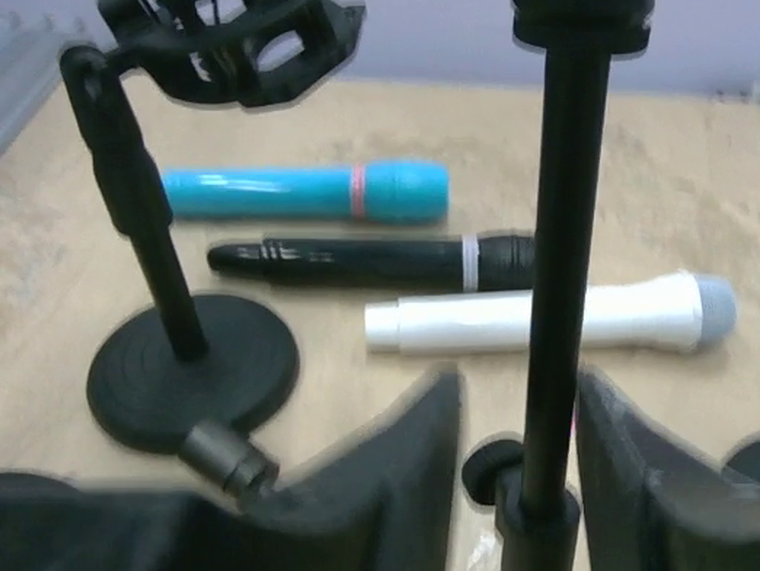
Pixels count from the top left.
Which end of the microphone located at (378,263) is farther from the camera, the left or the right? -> left
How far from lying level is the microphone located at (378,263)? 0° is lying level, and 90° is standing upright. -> 6°
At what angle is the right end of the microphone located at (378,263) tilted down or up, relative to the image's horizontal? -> 1° down
